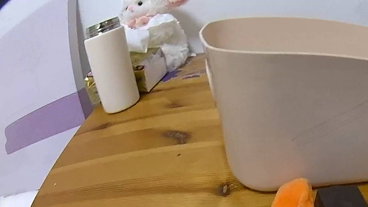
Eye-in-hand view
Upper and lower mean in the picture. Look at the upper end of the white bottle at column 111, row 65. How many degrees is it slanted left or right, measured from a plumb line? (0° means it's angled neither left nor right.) Right by 1 deg
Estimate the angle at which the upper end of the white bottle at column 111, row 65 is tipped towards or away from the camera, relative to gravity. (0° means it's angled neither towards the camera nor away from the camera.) Towards by 2 deg
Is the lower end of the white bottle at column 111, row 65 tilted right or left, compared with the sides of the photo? Right
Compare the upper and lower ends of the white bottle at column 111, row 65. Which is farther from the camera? Lower
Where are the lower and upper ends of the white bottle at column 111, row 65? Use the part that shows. column 123, row 110 and column 102, row 21
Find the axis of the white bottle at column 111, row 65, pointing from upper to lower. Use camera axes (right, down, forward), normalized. [0.17, 0.88, 0.44]
